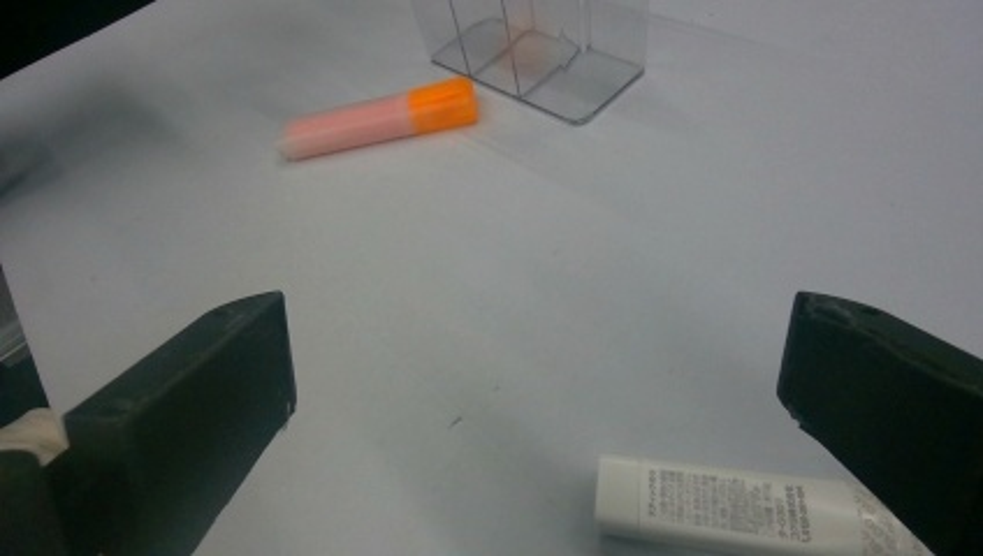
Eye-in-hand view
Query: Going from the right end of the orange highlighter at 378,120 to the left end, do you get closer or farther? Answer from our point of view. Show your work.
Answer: Ends: left 277,144; right 475,98
Axis, right to left (right, down, forward): [-0.98, 0.18, 0.13]
Result: farther
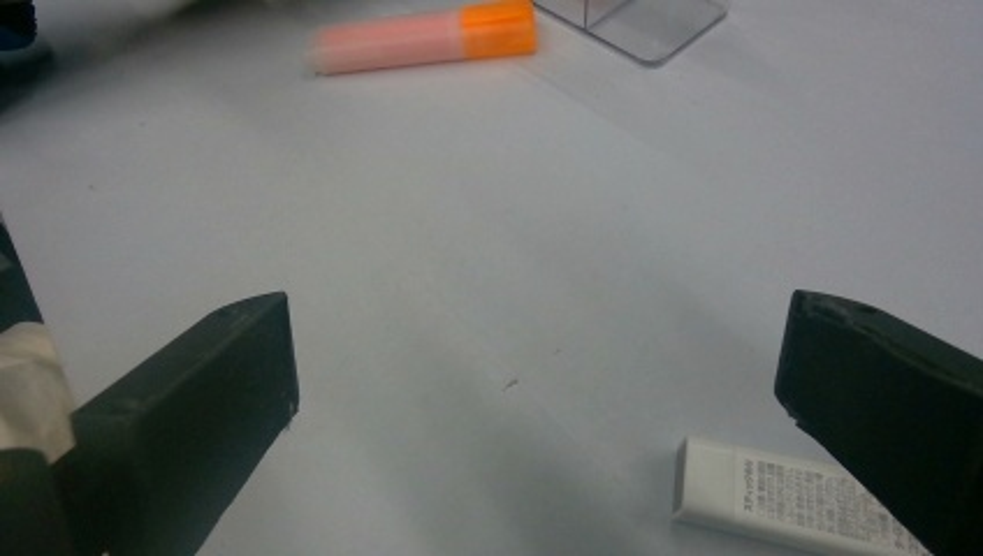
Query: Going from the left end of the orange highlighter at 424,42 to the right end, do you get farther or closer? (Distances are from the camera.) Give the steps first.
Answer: Ends: right 536,36; left 308,49
Axis, left to right (right, down, forward): [0.99, -0.01, -0.10]
Result: closer
